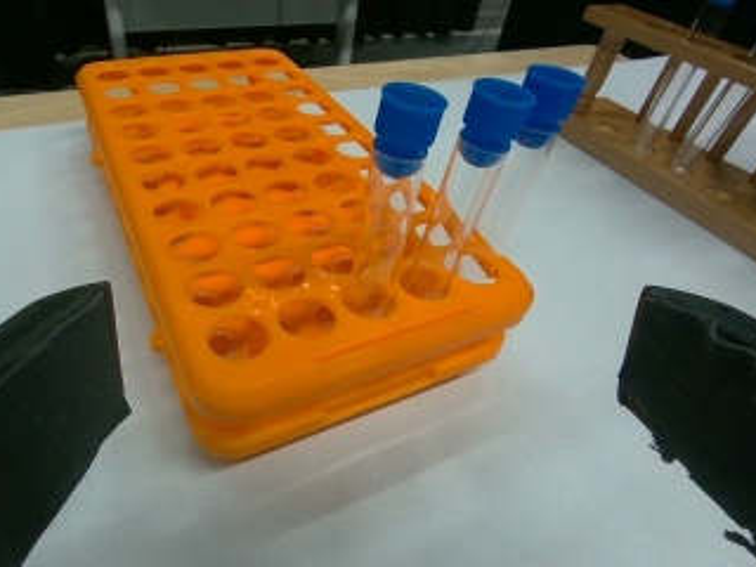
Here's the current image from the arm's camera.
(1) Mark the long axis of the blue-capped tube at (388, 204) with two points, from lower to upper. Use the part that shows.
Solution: (365, 316) and (413, 83)
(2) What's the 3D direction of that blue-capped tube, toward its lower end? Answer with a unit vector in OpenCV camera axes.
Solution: [-0.15, 0.69, 0.70]
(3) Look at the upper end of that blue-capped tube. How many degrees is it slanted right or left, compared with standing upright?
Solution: left by 1 deg
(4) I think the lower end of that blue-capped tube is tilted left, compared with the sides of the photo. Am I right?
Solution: yes
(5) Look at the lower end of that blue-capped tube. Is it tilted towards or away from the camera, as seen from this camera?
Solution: away from the camera
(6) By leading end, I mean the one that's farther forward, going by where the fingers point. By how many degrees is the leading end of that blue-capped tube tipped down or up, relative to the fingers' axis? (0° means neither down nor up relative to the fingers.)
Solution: down by 62 deg
